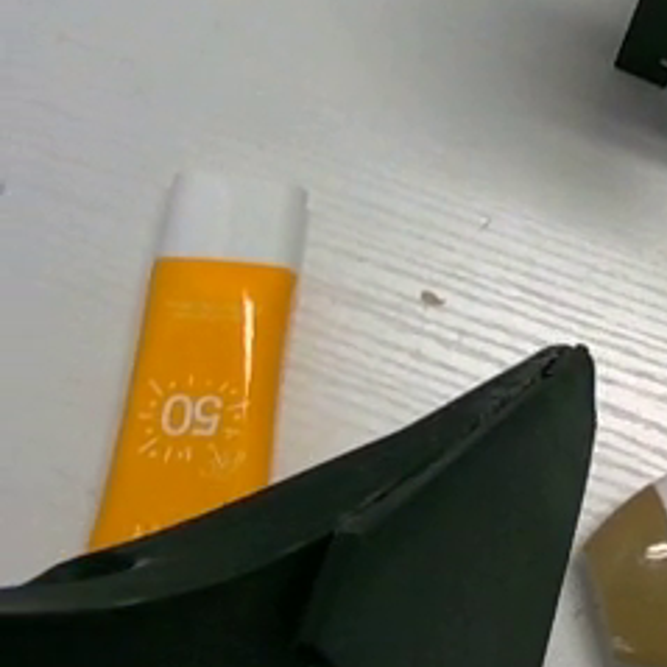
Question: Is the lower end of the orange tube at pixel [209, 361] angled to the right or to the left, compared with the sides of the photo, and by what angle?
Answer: left by 11 degrees

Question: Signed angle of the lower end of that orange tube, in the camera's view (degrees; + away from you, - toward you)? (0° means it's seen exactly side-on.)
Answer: -12

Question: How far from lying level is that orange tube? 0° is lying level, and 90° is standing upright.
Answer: 0 degrees

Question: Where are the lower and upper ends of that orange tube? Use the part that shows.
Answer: [172, 552] and [244, 179]

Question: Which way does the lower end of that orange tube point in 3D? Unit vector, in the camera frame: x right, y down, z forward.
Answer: (-0.12, 0.97, -0.23)

